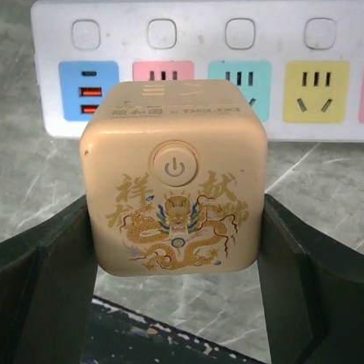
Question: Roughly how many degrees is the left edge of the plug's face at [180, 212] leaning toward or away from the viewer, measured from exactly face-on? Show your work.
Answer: Normal (right, down, forward): (0.03, 0.44, -0.90)
Result: 2° toward

